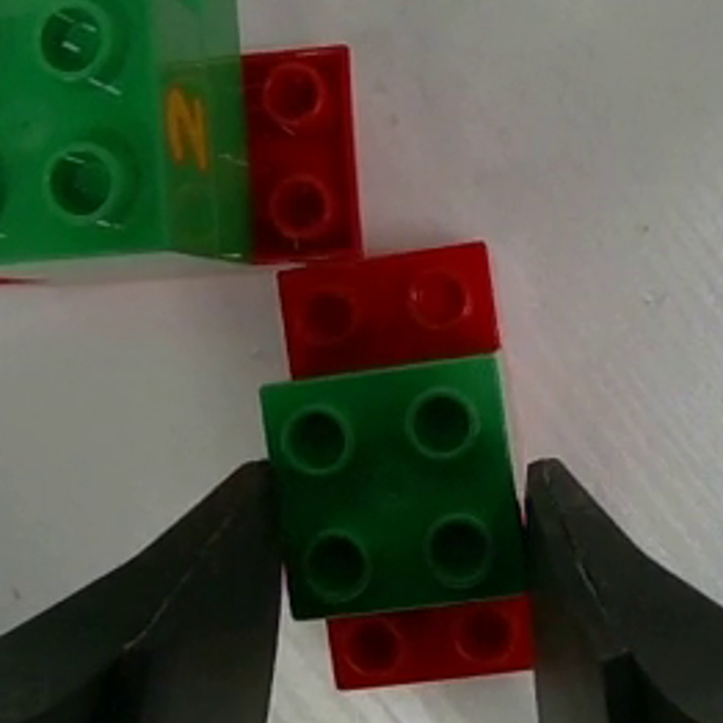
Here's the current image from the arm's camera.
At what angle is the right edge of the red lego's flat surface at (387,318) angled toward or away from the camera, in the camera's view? Toward the camera by 6°.
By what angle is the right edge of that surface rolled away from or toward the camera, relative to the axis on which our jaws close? Toward the camera by 2°.
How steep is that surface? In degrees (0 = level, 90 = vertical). 6°.
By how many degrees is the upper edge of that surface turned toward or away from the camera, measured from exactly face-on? Away from the camera by 5°.
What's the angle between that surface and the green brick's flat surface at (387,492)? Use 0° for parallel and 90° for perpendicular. 5°.
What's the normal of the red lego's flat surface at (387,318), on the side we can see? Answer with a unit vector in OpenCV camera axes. x=-0.12, y=-0.05, z=-0.99
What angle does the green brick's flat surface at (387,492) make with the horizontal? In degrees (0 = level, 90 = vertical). 2°.
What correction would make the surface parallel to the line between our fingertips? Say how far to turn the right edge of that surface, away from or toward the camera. Turn it away from the camera by 2°.
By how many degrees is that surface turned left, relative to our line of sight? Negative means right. 6
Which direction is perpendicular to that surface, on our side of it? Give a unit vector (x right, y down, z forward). x=-0.12, y=0.03, z=-0.99
